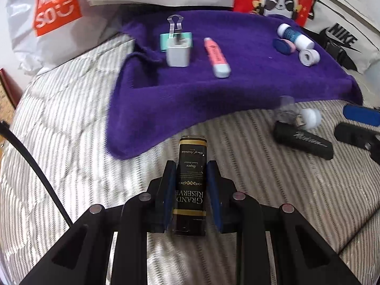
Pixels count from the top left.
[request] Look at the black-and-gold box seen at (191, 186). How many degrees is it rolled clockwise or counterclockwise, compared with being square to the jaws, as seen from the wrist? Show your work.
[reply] Ends: upper (193, 136); lower (188, 235)
Axis, lower to upper (right, down, forward): (0.05, -0.93, 0.36)
Fingers: (-0.01, -0.37, 0.93)
Result: CW by 4°
